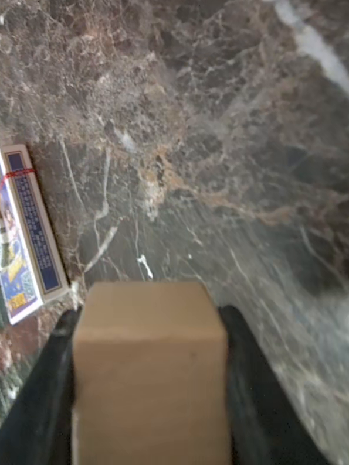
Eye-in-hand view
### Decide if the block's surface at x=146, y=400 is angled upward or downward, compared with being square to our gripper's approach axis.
Up.

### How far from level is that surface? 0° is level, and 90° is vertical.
50°.

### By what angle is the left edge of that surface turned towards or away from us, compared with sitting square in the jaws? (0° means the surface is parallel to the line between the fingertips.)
Away by 1°.

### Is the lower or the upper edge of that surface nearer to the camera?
Upper.

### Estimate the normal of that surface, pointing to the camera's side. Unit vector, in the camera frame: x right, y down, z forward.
(0.06, 0.30, -0.95)

